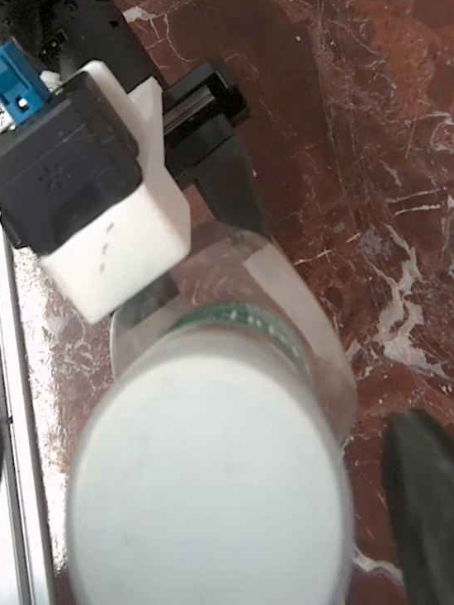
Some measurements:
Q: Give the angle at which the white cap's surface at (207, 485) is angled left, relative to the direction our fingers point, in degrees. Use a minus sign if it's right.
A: 8
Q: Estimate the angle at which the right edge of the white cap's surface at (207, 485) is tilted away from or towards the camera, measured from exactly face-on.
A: Towards by 5 degrees.
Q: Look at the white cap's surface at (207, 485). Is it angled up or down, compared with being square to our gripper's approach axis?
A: Up.
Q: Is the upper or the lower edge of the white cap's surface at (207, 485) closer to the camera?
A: Upper.
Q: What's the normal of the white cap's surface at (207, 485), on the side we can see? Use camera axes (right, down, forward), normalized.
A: x=-0.04, y=0.13, z=-0.99
